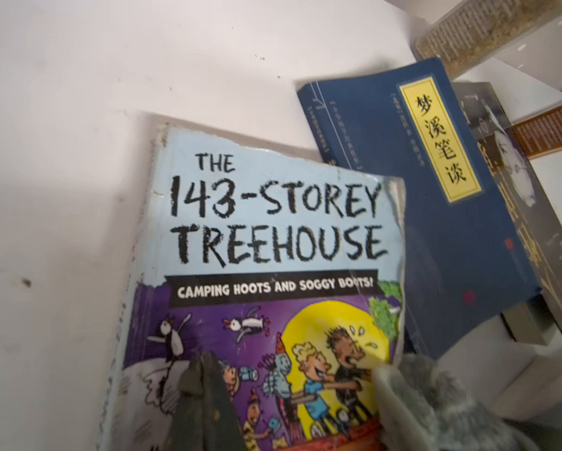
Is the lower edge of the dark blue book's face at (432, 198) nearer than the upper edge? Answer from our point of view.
Yes
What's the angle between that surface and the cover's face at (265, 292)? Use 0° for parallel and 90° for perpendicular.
1 degree
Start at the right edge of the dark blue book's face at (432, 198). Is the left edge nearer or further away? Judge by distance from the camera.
Nearer
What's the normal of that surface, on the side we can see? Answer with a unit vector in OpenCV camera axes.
[0.53, -0.17, -0.83]
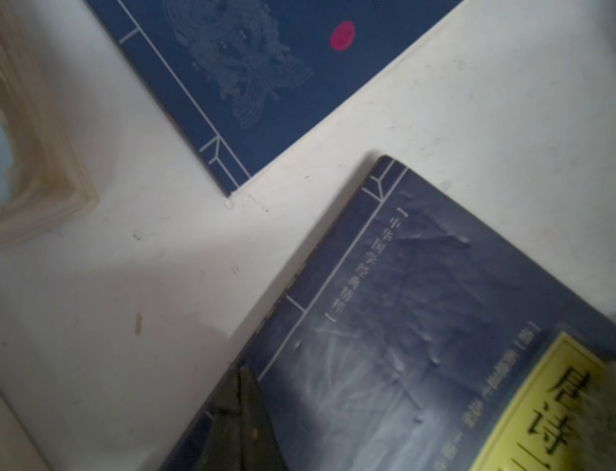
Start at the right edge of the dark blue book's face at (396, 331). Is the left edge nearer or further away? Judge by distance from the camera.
Nearer
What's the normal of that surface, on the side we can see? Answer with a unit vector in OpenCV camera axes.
[0.25, -0.07, -0.96]
